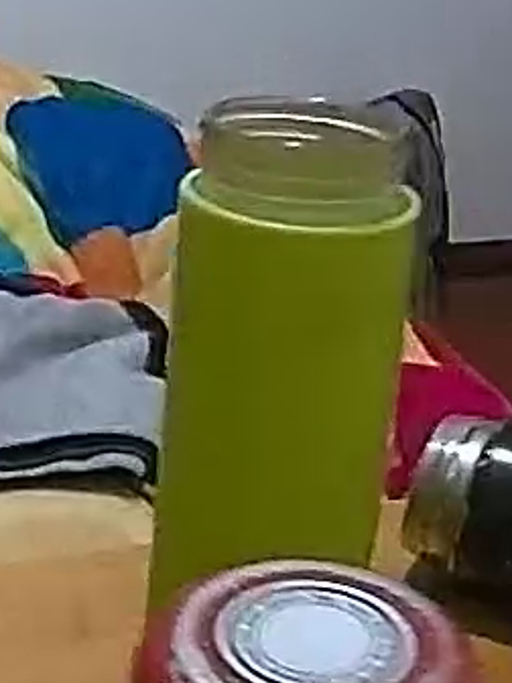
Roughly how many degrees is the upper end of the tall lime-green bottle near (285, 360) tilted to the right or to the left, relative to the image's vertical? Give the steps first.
Ends: upper (318, 100); lower (246, 619)
Result: 8 degrees to the right.
